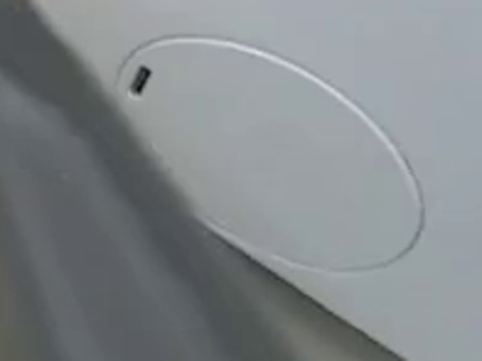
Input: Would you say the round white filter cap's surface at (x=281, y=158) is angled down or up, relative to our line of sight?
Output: down
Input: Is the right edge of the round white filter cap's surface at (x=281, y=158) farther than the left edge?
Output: no
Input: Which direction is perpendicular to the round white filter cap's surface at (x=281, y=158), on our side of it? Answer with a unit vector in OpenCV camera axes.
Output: x=-0.40, y=0.67, z=-0.63
